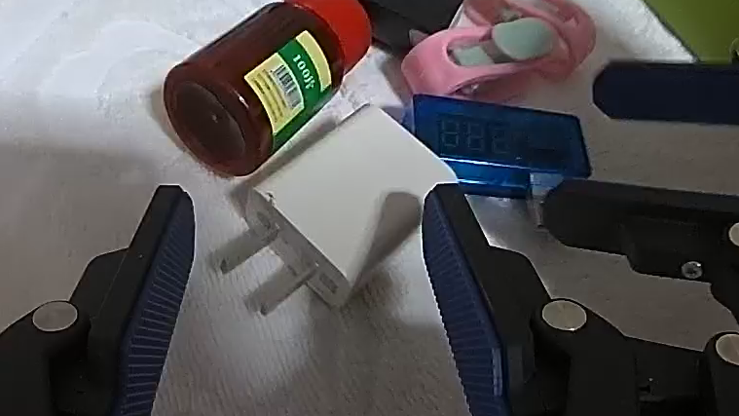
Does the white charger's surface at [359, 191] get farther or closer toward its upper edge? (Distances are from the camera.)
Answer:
farther
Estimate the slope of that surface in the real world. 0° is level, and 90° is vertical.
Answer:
7°
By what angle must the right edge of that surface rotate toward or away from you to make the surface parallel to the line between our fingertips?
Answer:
turn it toward me by 8°
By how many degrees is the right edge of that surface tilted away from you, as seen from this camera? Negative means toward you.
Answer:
14
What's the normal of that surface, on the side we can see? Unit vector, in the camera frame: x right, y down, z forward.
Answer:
(0.24, -0.36, -0.90)
